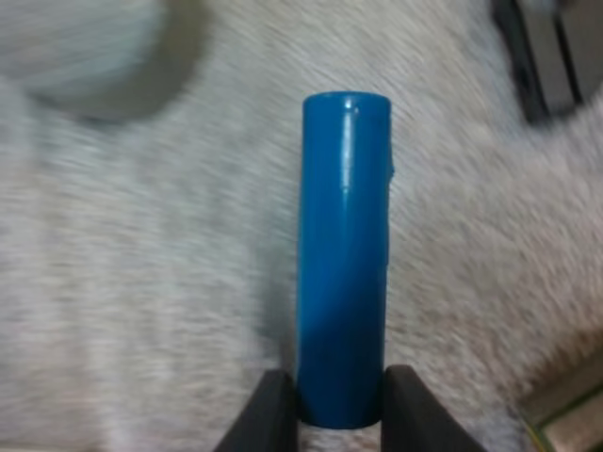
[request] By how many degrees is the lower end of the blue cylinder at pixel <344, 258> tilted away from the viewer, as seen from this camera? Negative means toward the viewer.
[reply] 5
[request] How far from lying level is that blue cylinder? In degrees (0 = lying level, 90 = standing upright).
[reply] 1°
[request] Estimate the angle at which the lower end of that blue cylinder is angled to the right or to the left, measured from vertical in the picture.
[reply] left by 2°
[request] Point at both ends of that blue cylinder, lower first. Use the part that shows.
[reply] <337, 429> and <351, 92>
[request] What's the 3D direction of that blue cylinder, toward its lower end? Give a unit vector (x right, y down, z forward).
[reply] [-0.04, 1.00, 0.02]
